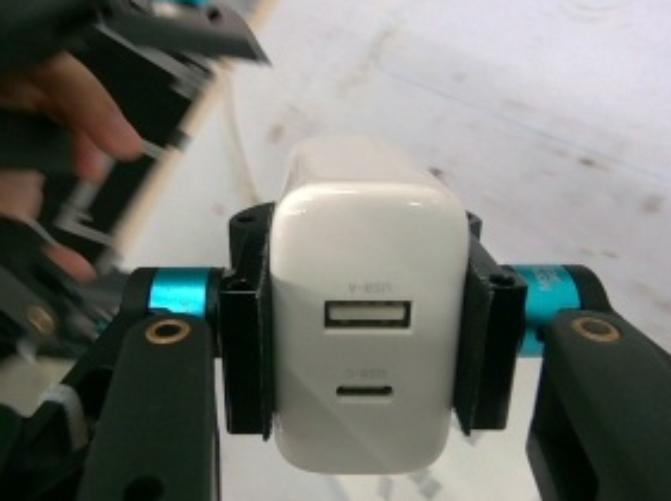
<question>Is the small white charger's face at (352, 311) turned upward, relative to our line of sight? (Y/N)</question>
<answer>N</answer>
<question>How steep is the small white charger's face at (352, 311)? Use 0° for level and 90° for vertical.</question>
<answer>61 degrees</answer>
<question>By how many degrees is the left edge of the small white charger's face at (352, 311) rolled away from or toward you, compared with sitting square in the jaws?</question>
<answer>3 degrees away</answer>
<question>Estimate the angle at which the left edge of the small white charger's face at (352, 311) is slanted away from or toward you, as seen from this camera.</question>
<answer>4 degrees toward</answer>
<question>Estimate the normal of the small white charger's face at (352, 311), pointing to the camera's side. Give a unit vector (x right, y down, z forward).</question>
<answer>(0.03, 0.35, -0.94)</answer>
